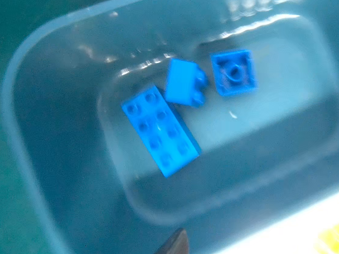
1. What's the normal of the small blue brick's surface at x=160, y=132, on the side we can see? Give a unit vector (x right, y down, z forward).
(-0.32, 0.01, -0.95)
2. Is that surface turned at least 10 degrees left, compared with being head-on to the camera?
Yes
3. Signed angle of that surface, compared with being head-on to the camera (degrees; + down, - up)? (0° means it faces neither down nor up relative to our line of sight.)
2
